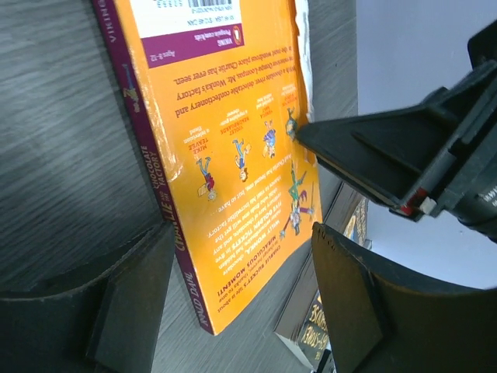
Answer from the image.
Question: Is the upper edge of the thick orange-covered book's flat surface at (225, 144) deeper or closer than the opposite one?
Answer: Closer.

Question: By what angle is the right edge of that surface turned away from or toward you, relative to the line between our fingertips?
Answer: Away from me by 51°.

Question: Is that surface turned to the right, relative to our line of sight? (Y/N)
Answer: Y

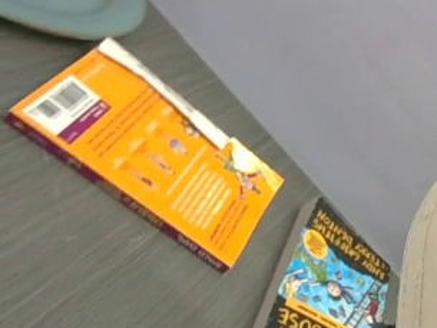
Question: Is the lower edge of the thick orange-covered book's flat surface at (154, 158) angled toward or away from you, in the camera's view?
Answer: Toward me.

